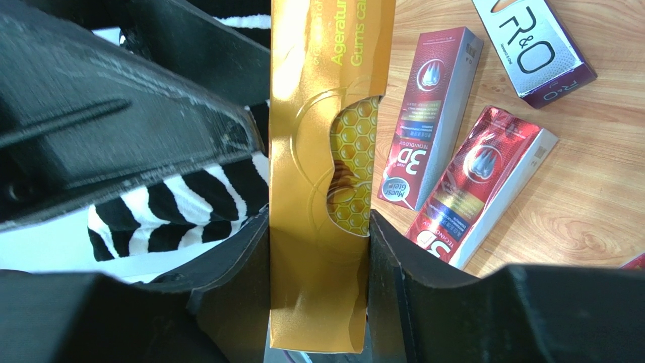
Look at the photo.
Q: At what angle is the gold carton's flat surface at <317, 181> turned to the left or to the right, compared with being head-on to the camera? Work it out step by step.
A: Normal (right, down, forward): (-0.01, 0.22, -0.97)
Result: 2 degrees left.
